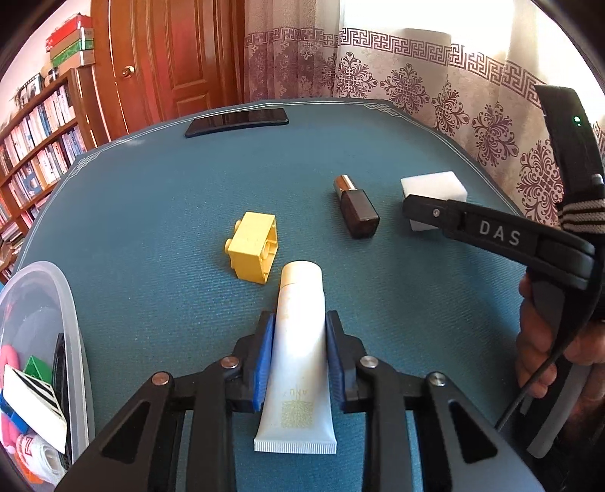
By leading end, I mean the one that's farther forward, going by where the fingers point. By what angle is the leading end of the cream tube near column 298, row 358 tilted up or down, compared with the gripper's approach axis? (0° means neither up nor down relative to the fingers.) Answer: Up by 34 deg.
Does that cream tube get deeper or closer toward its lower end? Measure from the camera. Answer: Closer.
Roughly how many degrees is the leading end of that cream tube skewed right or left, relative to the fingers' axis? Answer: Right by 4 deg.
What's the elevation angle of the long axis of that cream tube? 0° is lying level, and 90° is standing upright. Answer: 4 deg.
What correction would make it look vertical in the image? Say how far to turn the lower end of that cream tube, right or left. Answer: Turn it right by 3 deg.
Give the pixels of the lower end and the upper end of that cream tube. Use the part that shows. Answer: column 292, row 454 and column 303, row 261
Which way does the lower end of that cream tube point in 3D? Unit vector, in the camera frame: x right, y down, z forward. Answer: x=-0.04, y=0.72, z=-0.69
